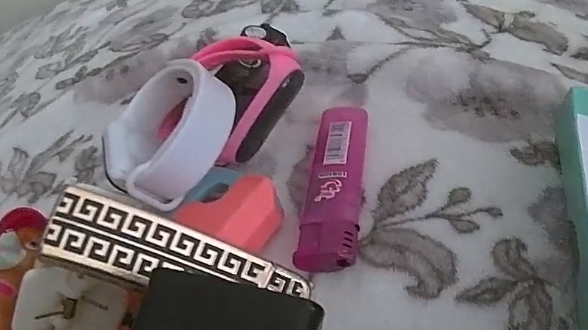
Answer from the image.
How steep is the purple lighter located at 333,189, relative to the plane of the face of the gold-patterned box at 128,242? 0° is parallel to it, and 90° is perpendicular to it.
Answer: 22°.
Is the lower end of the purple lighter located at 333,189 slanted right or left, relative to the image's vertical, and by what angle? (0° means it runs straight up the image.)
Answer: 7° left.
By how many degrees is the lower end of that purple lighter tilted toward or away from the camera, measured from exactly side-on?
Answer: 43° toward the camera.
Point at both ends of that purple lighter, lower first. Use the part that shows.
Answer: 323,274 and 345,105
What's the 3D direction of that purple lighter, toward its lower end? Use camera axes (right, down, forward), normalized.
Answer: x=-0.13, y=0.71, z=-0.69
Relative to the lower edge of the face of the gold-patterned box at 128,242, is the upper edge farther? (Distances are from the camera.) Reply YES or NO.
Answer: YES
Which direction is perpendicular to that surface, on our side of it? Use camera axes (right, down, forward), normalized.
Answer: x=0.38, y=-0.28, z=-0.88
